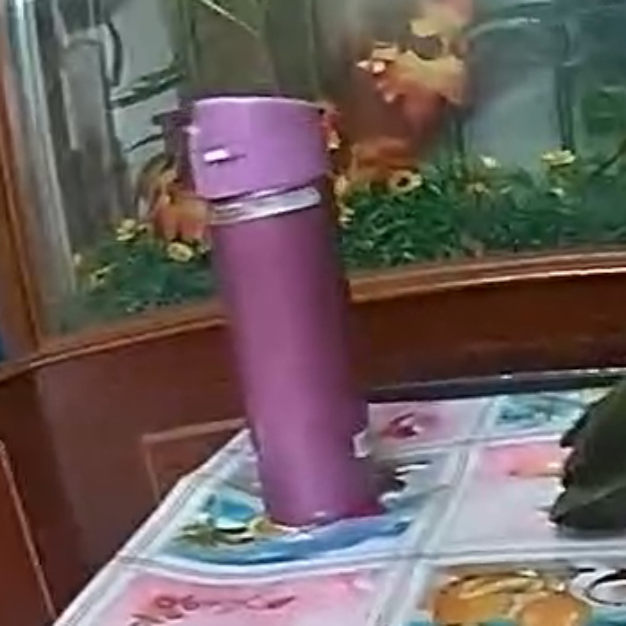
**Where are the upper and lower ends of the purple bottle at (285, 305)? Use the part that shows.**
(249, 87) and (329, 525)

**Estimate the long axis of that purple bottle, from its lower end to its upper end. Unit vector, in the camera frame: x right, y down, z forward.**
(-0.19, -0.96, -0.19)

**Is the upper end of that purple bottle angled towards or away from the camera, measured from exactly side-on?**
towards

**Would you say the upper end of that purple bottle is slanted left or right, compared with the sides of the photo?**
left

